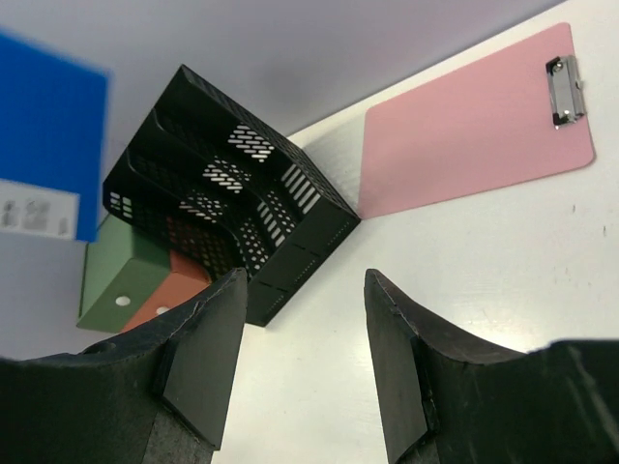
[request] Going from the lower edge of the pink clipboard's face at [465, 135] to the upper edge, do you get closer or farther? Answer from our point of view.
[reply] Farther.
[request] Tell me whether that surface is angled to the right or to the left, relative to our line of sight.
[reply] To the left.
